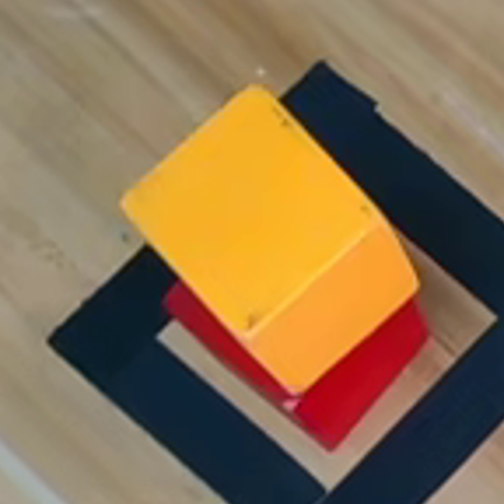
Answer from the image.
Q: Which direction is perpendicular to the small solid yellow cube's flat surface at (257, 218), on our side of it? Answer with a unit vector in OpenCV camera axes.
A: x=-0.25, y=-0.40, z=-0.88
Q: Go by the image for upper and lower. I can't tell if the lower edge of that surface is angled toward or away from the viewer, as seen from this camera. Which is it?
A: toward
